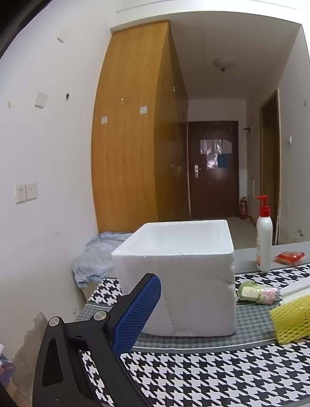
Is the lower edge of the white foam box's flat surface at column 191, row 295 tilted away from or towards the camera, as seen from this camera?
away from the camera
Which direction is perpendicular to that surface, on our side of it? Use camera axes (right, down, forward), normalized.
(-0.29, 0.17, -0.94)
